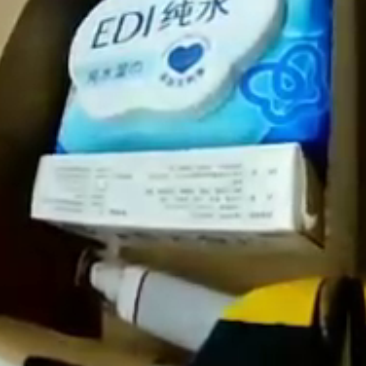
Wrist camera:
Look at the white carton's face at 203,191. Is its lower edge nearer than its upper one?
Yes.
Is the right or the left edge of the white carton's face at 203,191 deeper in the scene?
The left edge.
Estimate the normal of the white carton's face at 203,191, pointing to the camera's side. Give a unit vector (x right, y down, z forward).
[-0.47, -0.38, -0.80]
